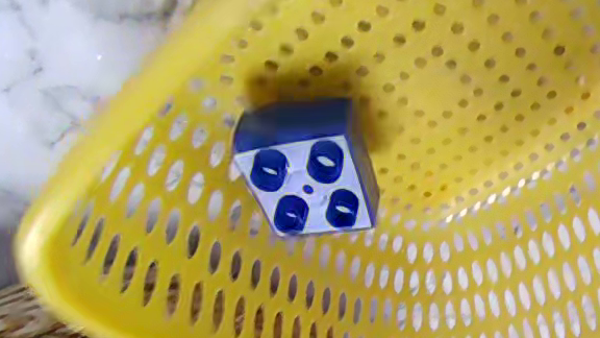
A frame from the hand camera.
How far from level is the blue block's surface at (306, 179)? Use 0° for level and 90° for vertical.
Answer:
14 degrees
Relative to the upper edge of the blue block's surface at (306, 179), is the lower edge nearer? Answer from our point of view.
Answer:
No
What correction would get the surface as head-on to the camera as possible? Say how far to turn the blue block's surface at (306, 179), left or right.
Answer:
Turn it right by 7 degrees
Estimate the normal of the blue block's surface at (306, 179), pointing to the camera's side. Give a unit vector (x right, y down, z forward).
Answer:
[-0.10, 0.58, -0.80]
